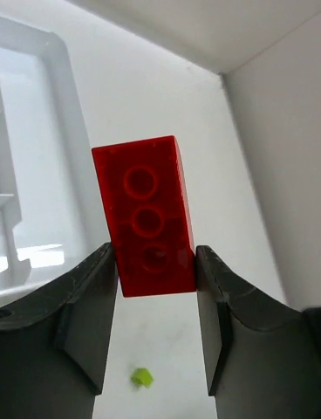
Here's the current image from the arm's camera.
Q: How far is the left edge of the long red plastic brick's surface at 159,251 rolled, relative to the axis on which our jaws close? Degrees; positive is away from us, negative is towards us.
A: 4
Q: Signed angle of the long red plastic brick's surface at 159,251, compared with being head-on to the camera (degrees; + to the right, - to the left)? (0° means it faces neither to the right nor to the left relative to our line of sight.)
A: -7
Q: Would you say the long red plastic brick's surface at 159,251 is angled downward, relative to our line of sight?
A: yes
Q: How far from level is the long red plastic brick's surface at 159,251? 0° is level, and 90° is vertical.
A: 62 degrees
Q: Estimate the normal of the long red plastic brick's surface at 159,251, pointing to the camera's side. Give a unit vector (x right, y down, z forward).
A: (-0.12, 0.27, -0.96)
